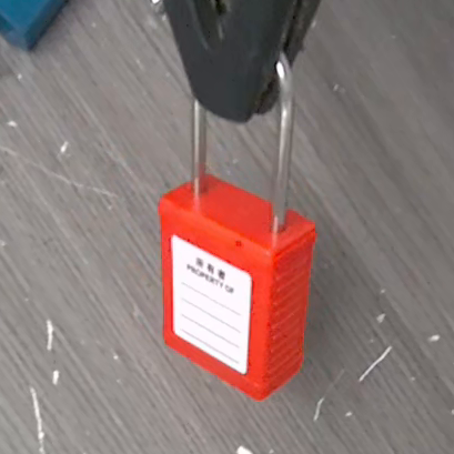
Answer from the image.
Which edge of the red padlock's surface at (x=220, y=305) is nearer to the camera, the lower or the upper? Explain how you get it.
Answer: Normal (right, down, forward): (-0.58, 0.37, -0.72)
Result: Upper.
